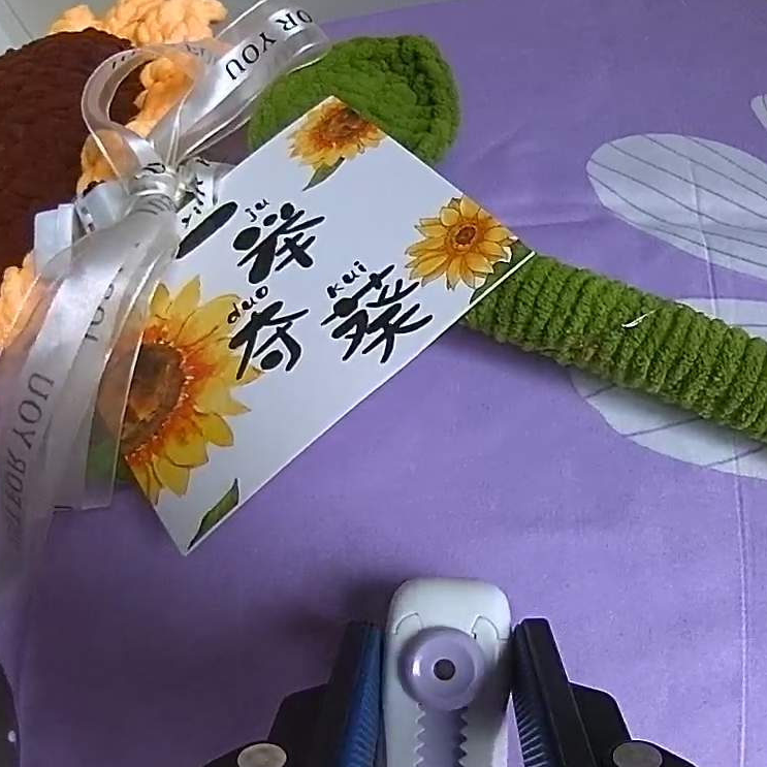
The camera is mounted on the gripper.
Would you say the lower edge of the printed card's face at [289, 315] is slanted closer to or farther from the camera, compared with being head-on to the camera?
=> closer to the camera
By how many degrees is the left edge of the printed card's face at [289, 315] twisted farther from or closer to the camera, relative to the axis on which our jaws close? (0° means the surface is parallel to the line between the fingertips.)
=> 10° farther from the camera
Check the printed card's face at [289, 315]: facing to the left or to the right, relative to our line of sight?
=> to the left
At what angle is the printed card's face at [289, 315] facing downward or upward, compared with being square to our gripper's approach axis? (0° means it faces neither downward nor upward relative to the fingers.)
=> 28° upward
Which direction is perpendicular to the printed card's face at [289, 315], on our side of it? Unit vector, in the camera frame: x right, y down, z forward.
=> [-0.26, -0.36, -0.90]
